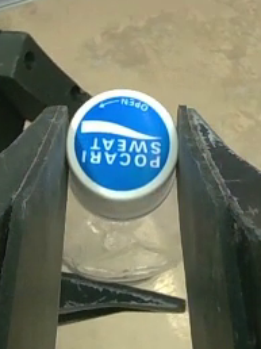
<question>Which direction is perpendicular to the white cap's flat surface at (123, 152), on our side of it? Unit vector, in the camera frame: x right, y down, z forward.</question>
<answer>[-0.01, -0.22, -0.97]</answer>
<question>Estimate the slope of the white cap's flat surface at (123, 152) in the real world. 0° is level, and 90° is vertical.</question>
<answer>18°</answer>
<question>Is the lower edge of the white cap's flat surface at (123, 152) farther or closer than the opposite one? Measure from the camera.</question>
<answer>closer</answer>
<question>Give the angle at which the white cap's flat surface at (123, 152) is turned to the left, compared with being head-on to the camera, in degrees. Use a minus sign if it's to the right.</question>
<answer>2</answer>
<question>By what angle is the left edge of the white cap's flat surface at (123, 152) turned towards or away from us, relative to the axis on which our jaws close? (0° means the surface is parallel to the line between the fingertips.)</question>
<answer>away by 1°</answer>
